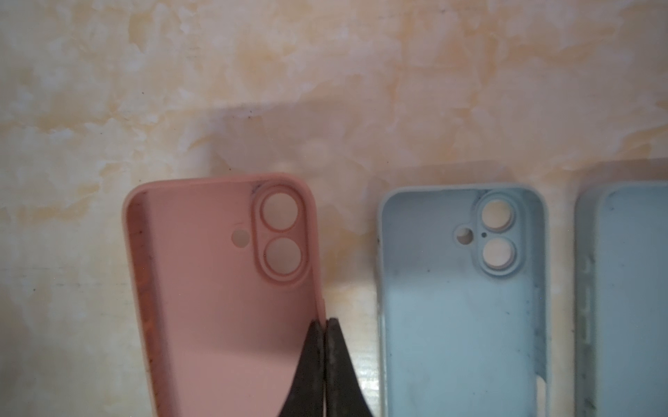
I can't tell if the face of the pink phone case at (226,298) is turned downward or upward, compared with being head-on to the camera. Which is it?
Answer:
down
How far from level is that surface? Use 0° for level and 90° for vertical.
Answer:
5 degrees
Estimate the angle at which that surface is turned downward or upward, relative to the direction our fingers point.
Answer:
21 degrees up
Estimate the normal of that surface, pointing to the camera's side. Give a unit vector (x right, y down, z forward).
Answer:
x=-0.03, y=0.13, z=-0.99
